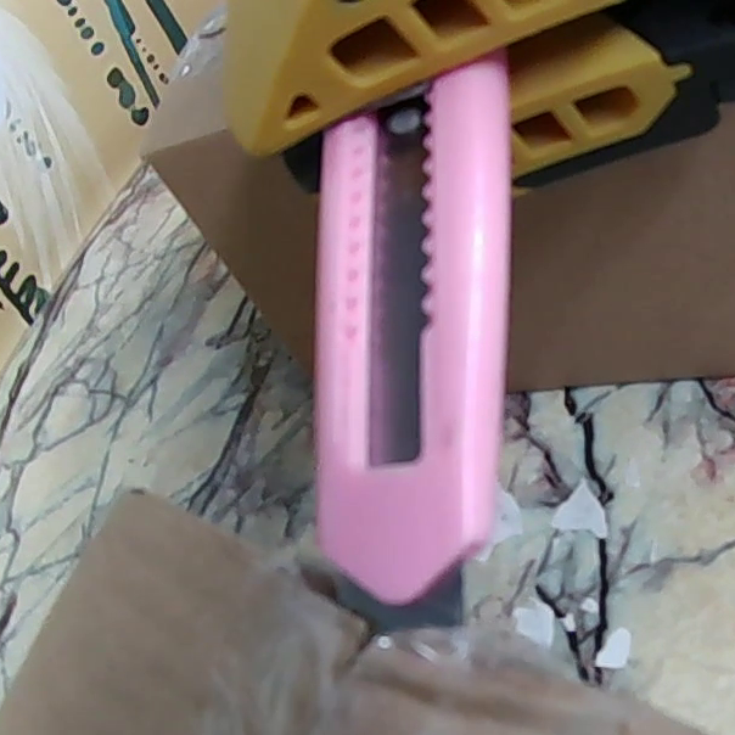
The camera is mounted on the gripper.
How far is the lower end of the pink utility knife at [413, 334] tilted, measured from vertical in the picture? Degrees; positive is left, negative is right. 3
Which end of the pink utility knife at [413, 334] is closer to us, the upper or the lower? Lower.
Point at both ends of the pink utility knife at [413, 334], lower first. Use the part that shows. [404, 630] and [431, 49]
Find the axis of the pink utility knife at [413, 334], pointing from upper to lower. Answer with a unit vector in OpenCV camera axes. (-0.04, 0.96, -0.29)
